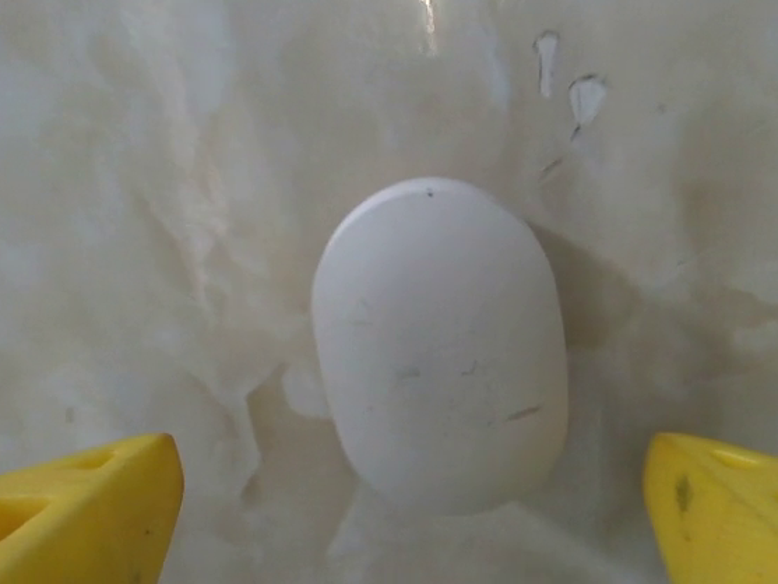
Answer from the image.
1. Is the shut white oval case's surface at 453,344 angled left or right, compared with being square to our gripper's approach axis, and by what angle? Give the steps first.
Normal (right, down, forward): (-0.03, 0.22, -0.98)
Fingers: (0.03, -0.49, 0.87)
Result: 0°
